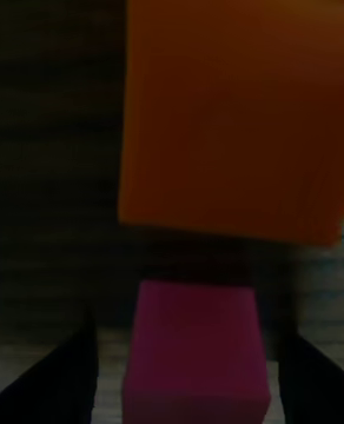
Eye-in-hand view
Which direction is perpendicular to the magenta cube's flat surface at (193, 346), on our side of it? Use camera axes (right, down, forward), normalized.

[0.07, -0.82, -0.57]

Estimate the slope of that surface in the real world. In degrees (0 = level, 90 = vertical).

89 deg

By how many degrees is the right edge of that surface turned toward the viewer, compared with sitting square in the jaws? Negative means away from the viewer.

-6

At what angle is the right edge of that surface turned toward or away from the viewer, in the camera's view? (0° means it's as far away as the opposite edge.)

7 deg away from the viewer

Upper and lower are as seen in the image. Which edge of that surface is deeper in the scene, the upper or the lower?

The upper edge

